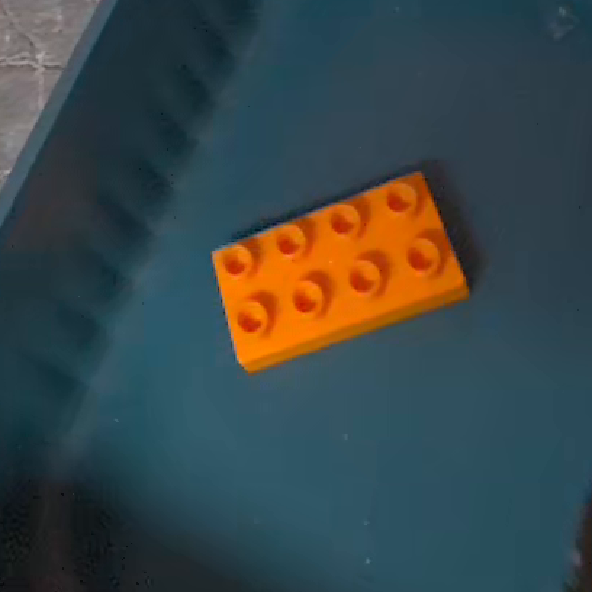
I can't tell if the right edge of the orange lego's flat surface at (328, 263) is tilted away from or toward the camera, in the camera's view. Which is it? Toward the camera.
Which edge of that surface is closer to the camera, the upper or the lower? The lower edge.
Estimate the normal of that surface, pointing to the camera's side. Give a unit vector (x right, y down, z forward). [-0.28, -0.26, -0.92]
